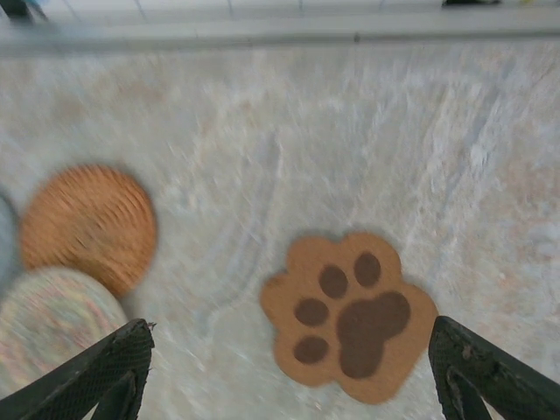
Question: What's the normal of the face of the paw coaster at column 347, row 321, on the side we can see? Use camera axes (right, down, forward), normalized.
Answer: x=-0.05, y=-0.11, z=-0.99

